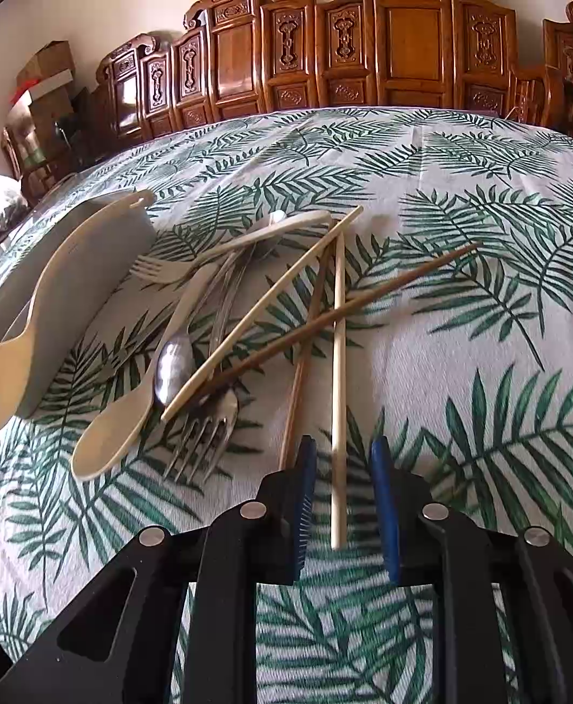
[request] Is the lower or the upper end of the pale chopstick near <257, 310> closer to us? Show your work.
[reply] Ends: upper <362, 206>; lower <163, 422>
Axis, lower to upper (right, down, forward): [0.55, -0.71, 0.44]
Result: The lower end.
